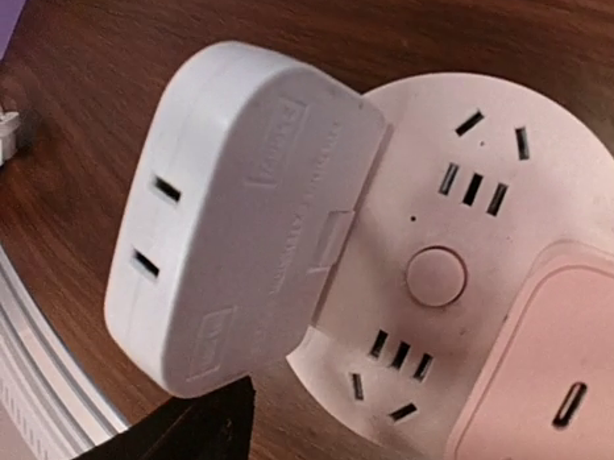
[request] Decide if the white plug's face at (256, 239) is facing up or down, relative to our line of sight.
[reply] Down.
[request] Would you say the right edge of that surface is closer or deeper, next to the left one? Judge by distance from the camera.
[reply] Deeper.
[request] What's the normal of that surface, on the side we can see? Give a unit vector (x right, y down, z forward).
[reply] [0.76, 0.41, -0.50]
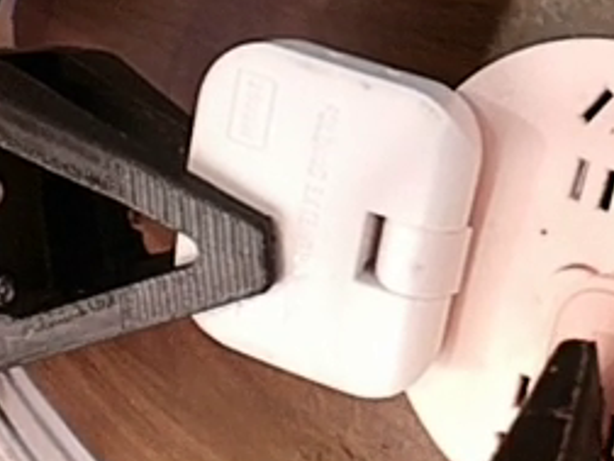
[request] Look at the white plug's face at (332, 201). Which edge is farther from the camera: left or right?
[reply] Left.
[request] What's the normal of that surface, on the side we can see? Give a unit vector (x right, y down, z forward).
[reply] [-0.41, 0.24, -0.88]
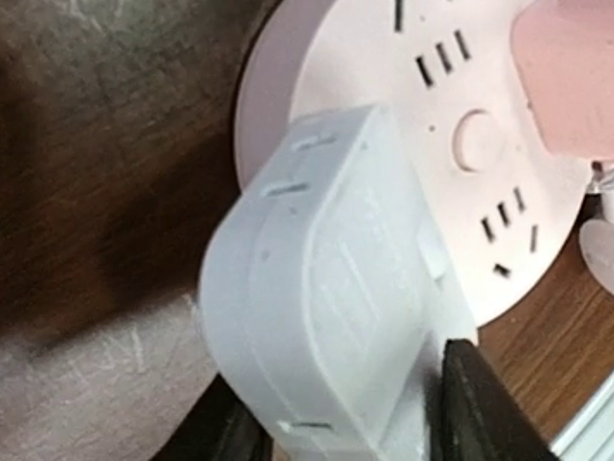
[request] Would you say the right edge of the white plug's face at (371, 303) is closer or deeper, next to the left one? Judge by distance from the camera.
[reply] Deeper.
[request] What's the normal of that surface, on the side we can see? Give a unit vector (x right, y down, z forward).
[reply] [0.81, -0.16, -0.57]
